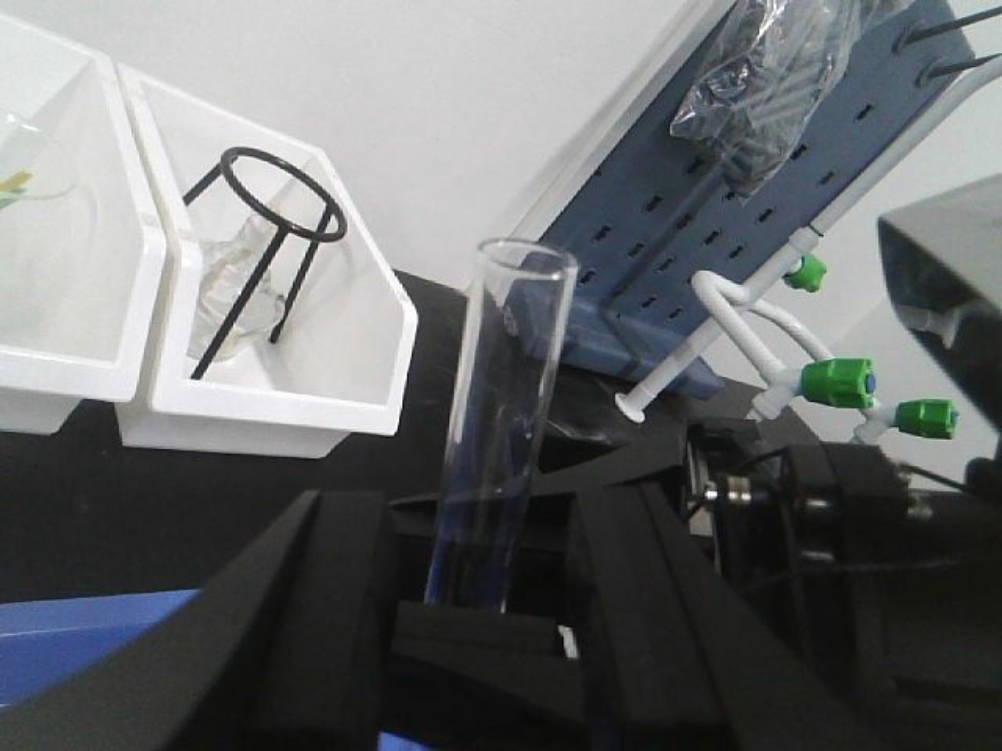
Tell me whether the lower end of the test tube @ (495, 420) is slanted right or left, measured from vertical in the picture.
Left
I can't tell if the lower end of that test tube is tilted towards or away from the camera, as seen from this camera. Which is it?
Away from the camera
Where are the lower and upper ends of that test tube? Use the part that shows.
(462, 609) and (526, 241)
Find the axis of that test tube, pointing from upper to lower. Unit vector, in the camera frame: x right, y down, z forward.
x=-0.15, y=0.88, z=0.45
